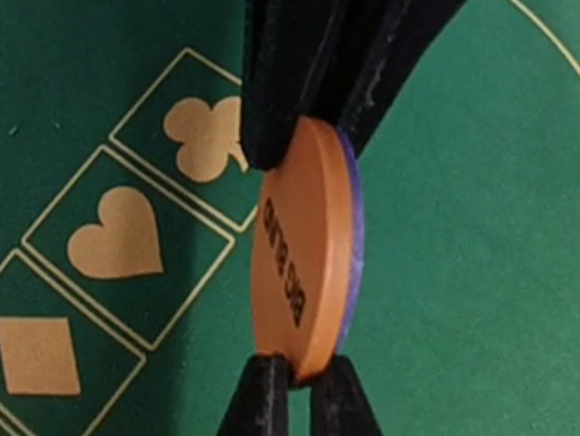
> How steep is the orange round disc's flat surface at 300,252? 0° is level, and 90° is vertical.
71°
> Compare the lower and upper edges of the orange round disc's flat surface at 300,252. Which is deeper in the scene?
upper
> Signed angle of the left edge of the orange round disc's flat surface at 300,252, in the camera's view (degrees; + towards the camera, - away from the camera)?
-70
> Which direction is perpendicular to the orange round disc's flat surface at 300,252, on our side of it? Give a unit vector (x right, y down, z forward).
x=-0.94, y=-0.13, z=-0.32
